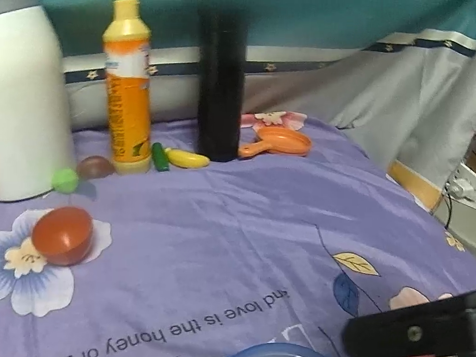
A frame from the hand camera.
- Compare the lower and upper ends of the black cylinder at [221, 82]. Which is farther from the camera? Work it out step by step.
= Ends: upper [225, 4]; lower [217, 162]
Axis, lower to upper (right, down, forward): (0.09, -0.88, -0.46)
Result: the lower end
